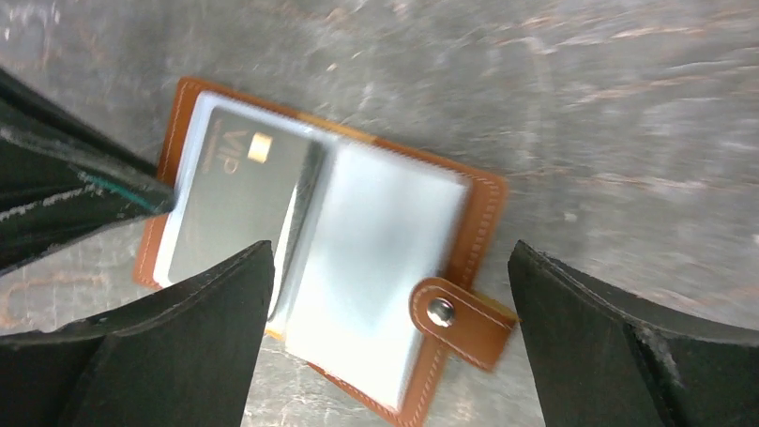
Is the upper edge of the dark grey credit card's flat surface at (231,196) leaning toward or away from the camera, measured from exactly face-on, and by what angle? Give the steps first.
Normal (right, down, forward): [-0.12, 0.10, -0.99]
Result: 4 deg toward.
